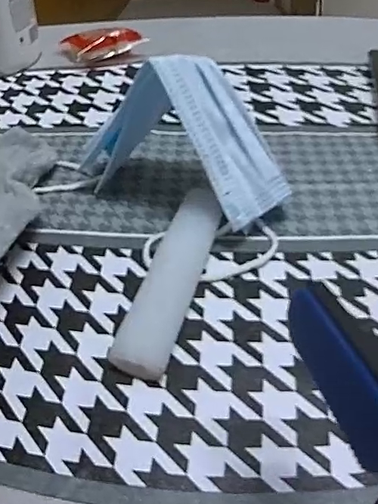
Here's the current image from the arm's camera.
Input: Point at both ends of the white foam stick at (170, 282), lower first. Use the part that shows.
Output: (127, 373) and (210, 189)
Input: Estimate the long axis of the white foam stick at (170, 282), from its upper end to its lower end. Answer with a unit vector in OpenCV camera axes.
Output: (-0.28, 0.68, -0.68)
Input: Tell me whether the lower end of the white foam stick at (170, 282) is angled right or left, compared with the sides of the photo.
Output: Left
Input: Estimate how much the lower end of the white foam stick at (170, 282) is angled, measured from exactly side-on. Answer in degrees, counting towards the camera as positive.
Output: 41
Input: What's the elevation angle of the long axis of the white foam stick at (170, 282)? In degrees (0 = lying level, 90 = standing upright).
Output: 1°
